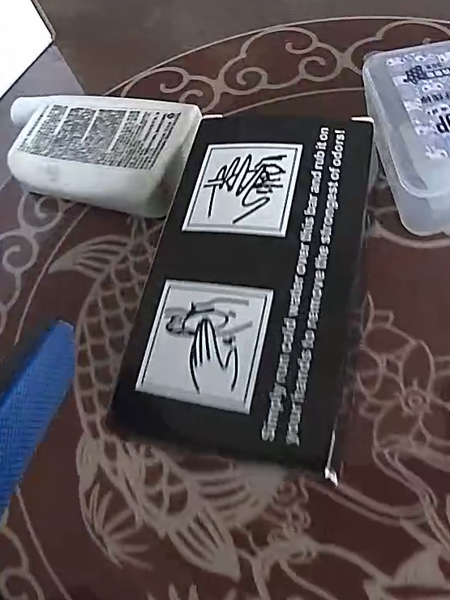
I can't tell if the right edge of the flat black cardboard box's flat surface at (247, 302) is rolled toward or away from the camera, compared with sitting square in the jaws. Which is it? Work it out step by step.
Normal (right, down, forward): (-0.28, -0.37, -0.89)
Line between the fingertips: (1.00, 0.01, -0.08)
Result: toward the camera
